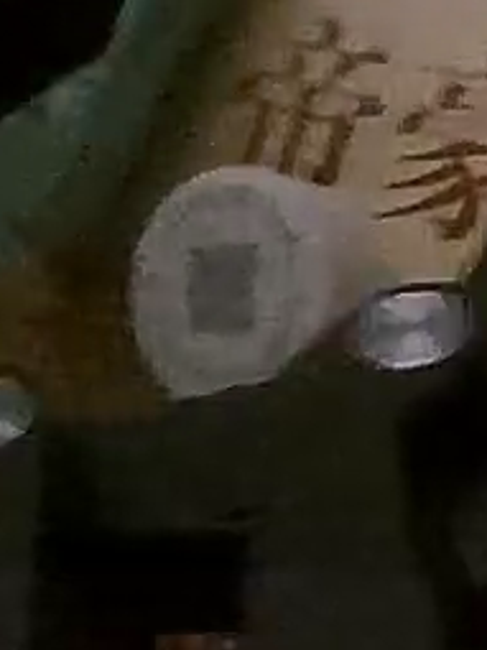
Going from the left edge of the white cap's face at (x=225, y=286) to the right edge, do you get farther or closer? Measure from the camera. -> closer
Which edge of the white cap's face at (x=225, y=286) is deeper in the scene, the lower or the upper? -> upper
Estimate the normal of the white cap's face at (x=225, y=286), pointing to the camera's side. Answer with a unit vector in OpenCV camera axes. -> x=-0.61, y=-0.13, z=-0.78
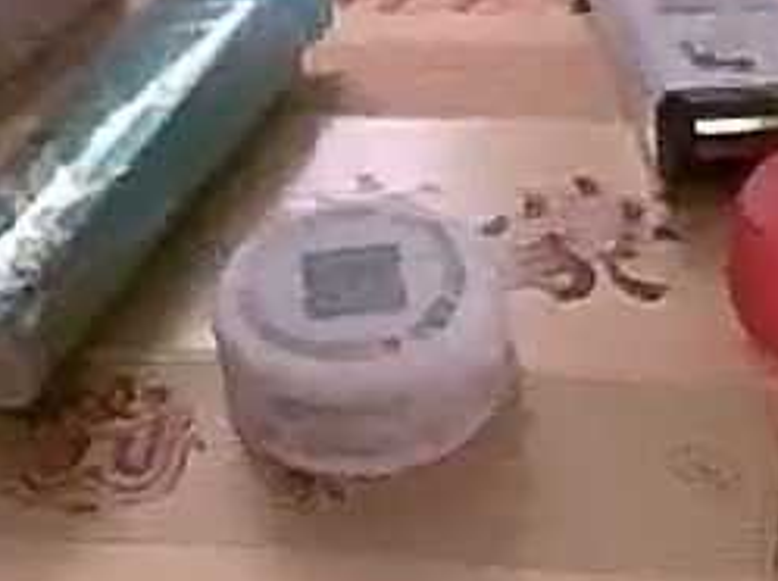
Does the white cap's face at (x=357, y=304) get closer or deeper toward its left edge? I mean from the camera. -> deeper
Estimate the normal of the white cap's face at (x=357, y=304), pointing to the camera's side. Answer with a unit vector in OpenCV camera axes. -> x=-0.11, y=-0.69, z=-0.72
